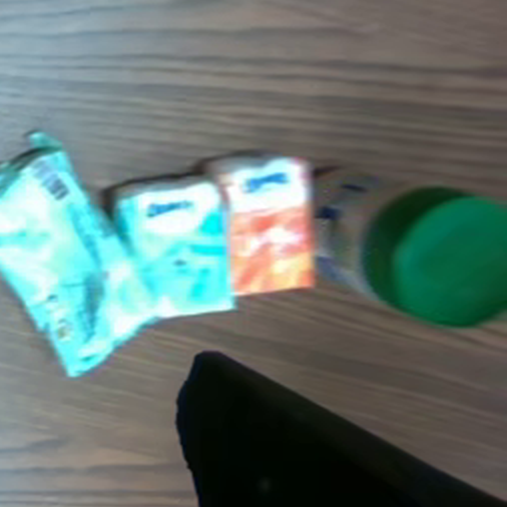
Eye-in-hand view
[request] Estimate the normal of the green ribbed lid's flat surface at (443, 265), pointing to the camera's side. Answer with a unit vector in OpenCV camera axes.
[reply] (0.50, 0.25, -0.83)
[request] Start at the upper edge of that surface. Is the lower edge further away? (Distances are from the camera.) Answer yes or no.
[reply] Yes.
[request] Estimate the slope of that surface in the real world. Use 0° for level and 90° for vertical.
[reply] 2°.
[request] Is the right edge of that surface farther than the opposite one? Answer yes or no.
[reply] Yes.
